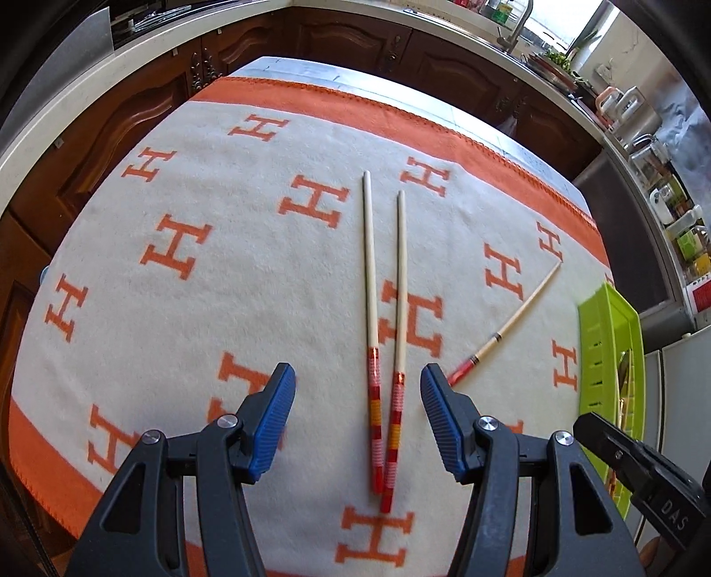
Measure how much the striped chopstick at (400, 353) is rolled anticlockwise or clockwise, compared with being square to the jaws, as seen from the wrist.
6 degrees clockwise
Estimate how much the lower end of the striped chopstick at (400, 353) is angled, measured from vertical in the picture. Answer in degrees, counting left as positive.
3
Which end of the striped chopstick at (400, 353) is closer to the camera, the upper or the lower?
lower
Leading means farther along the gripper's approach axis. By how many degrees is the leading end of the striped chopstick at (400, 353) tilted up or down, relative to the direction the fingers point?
52 degrees up
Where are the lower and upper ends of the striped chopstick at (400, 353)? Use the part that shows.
(386, 513) and (401, 190)
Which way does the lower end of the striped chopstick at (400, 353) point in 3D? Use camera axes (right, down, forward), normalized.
x=-0.09, y=0.90, z=-0.43
